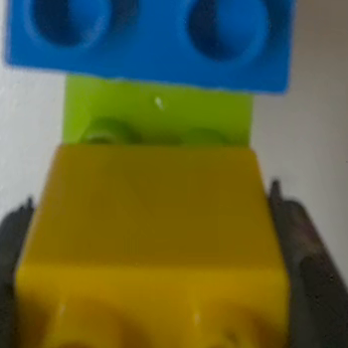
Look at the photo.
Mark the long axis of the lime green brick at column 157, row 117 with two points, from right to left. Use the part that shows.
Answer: column 253, row 121 and column 63, row 113
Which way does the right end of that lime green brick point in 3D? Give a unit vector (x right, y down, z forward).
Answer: x=1.00, y=0.02, z=0.08
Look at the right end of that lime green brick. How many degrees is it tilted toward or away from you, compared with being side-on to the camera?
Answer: Away by 3°.
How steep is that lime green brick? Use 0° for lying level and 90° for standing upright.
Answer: 4°.
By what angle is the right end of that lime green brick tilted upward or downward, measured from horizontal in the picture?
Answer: Down by 2°.
